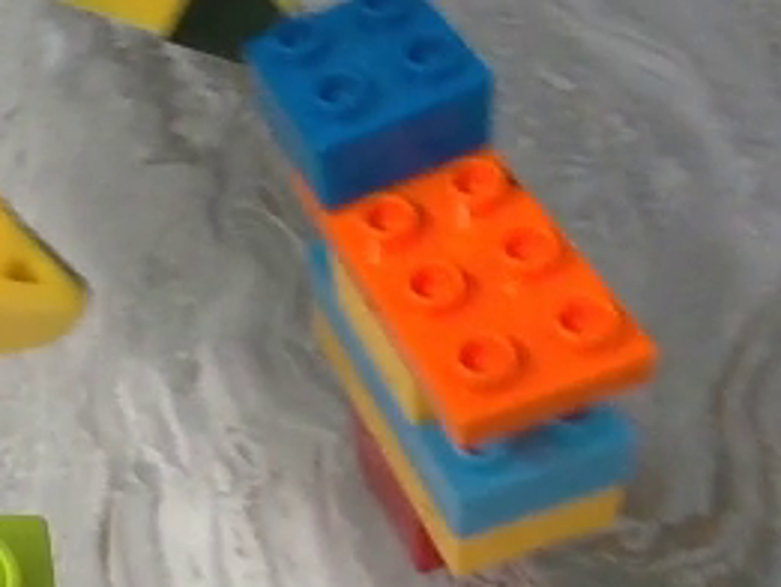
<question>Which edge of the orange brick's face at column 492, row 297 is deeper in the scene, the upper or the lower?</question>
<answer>upper</answer>
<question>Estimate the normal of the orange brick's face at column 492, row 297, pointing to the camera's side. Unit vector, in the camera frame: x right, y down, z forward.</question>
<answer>x=-0.02, y=-0.50, z=-0.86</answer>
